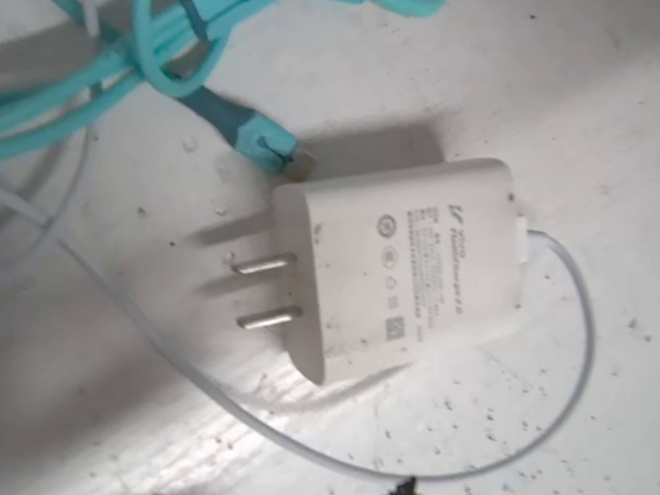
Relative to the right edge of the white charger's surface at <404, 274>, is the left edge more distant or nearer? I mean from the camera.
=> Nearer
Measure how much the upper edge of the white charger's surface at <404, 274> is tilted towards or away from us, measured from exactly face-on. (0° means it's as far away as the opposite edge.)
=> 8° towards
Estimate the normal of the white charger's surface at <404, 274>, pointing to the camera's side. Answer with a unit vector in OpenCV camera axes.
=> [0.43, 0.08, -0.90]
